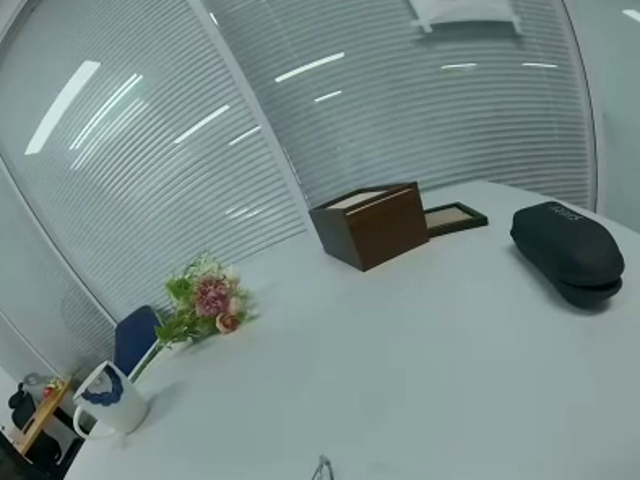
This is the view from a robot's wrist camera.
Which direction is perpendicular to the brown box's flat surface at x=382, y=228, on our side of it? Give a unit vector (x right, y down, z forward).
(0.26, 0.08, -0.96)

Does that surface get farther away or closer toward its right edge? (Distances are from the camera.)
Farther away

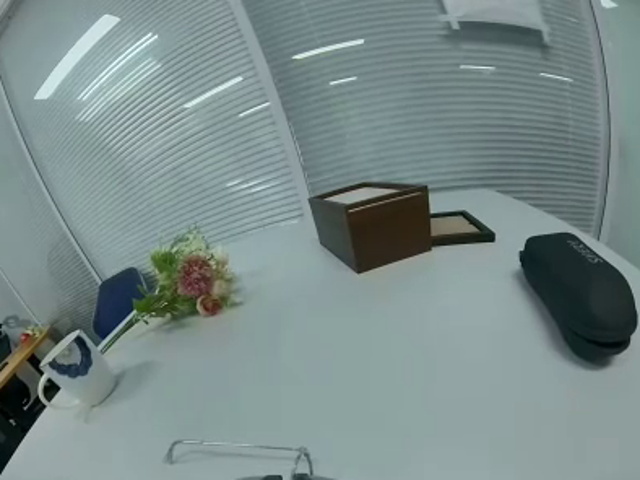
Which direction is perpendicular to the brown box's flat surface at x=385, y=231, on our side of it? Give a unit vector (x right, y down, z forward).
(0.26, 0.18, -0.95)

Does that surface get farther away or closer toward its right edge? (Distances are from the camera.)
Farther away

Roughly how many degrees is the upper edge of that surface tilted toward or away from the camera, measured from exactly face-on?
11° toward

